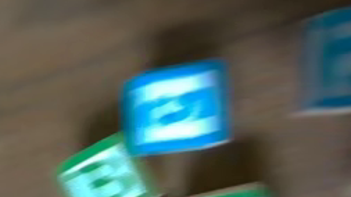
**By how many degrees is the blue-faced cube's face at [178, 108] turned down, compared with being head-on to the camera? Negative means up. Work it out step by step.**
Normal (right, down, forward): [-0.13, -0.10, -0.99]
Result: -5

